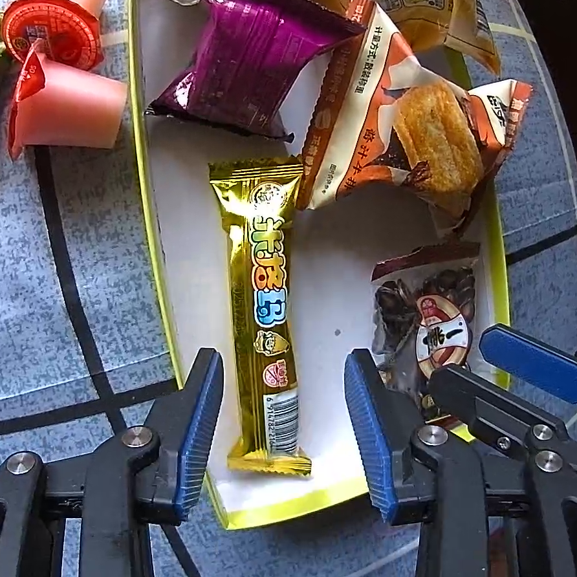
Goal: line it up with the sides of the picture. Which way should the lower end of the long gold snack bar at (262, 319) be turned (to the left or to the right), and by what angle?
turn it 4° to the left
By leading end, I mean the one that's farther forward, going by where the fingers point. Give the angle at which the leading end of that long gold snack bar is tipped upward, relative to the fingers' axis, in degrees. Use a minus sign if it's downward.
74
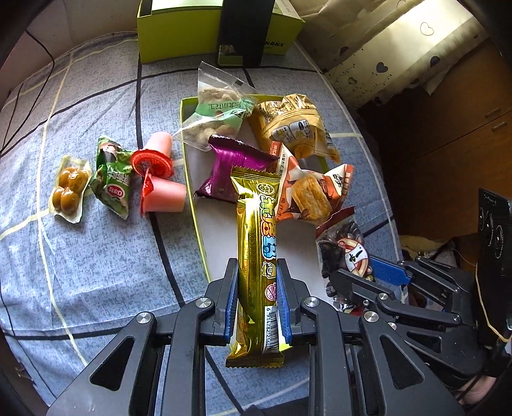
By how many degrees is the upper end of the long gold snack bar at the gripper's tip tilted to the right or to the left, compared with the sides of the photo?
0°
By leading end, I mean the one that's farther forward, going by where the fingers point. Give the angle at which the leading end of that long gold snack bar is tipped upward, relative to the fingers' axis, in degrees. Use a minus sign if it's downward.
54
